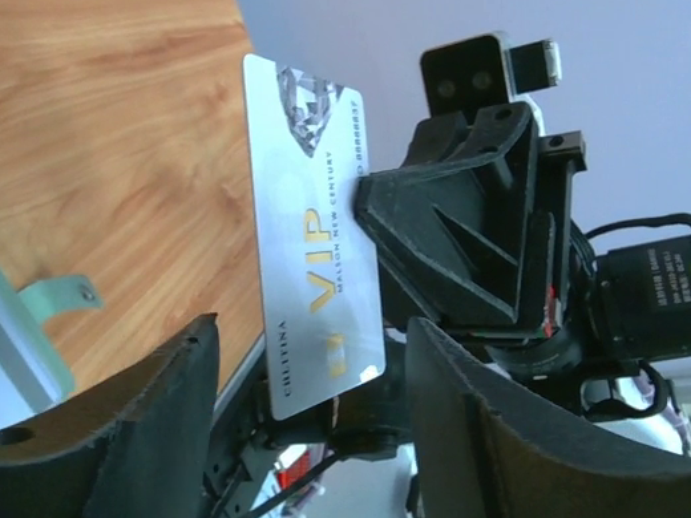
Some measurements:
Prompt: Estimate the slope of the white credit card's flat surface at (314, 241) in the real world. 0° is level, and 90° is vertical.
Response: 13°.

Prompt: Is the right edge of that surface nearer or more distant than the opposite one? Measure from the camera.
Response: More distant.

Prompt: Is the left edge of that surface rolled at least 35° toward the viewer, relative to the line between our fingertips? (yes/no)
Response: Yes.

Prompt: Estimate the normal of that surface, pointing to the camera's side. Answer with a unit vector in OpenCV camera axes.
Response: x=0.83, y=-0.07, z=-0.55

